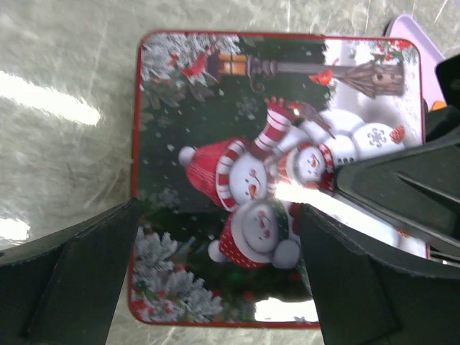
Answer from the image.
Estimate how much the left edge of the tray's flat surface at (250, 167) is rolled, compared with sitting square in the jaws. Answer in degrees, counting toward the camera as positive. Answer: 1
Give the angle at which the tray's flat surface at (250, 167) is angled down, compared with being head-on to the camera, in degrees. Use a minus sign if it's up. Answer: -4
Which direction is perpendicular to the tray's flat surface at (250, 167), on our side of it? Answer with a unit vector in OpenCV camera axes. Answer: [0.01, -0.06, -1.00]
